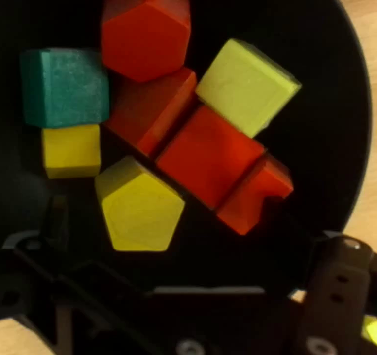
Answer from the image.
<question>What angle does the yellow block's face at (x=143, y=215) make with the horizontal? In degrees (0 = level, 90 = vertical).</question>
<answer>2 deg</answer>
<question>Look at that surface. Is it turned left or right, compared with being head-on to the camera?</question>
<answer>right</answer>
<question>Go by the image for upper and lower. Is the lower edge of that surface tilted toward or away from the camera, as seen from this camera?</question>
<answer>away</answer>
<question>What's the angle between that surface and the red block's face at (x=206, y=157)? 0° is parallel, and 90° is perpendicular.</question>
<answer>16 deg</answer>
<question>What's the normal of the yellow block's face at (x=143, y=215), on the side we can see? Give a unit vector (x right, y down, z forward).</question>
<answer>x=0.30, y=0.28, z=-0.91</answer>
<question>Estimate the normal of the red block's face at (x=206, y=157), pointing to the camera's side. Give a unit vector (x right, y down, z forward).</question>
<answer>x=0.03, y=0.31, z=-0.95</answer>
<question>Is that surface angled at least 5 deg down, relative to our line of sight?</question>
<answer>yes</answer>
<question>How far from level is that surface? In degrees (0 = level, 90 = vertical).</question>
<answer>18 deg</answer>
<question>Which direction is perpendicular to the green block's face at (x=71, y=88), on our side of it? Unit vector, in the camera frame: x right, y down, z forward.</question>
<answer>x=0.66, y=0.33, z=-0.68</answer>
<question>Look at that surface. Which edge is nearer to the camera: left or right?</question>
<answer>left</answer>
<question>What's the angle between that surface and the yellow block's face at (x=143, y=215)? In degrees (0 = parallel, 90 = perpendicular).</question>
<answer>25 deg</answer>
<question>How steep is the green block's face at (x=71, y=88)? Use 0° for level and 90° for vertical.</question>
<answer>24 deg</answer>
